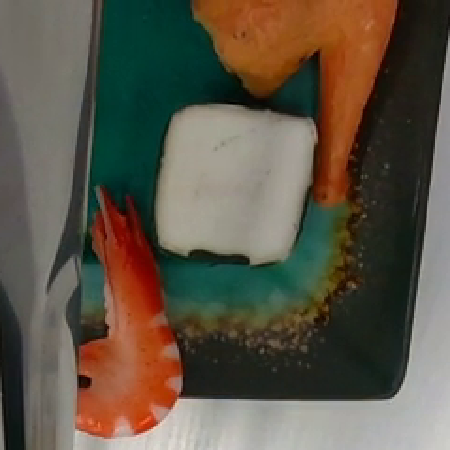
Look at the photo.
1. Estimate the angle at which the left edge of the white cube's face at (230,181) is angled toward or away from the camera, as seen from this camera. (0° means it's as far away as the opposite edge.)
1° away
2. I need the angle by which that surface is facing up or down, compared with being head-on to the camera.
1° down
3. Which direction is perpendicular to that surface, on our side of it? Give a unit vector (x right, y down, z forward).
(-0.02, 0.07, -1.00)
